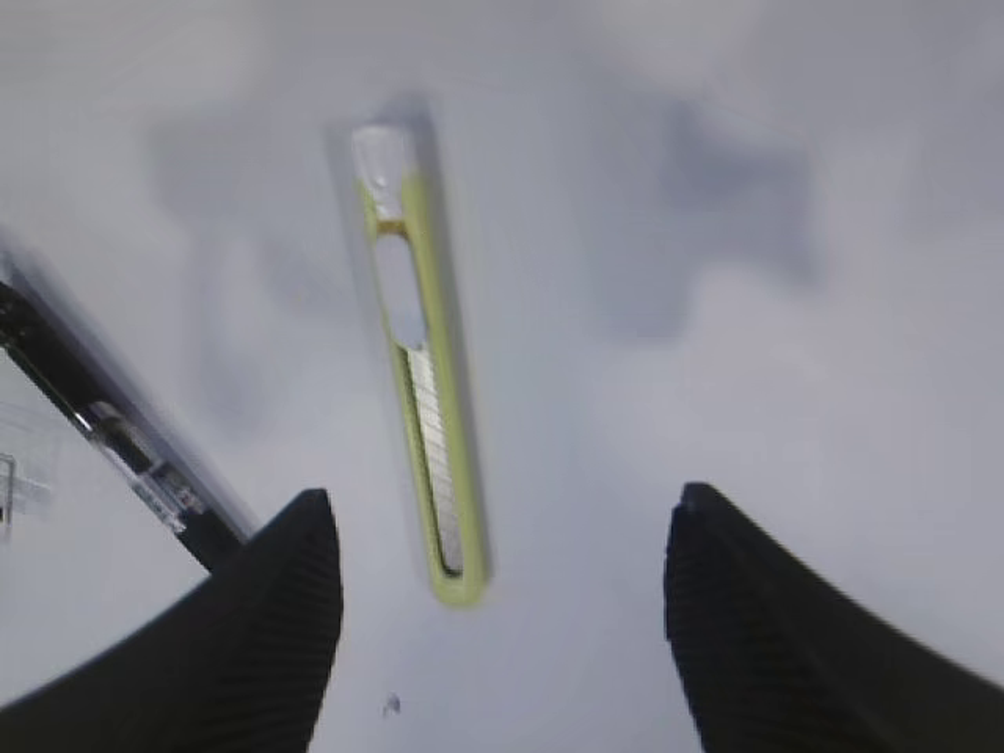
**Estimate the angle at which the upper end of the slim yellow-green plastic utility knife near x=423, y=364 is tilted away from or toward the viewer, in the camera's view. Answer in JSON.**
{"direction": "toward", "degrees": 22}

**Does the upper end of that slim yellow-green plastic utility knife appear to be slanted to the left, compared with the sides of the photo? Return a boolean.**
true

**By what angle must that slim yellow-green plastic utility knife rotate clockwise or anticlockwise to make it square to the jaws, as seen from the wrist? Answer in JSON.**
{"turn": "clockwise", "degrees": 8}

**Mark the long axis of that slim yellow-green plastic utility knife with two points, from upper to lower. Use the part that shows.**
x=381, y=124 and x=465, y=605

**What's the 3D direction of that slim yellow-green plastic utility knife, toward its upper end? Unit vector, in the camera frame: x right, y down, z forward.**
x=-0.13, y=-0.92, z=-0.36

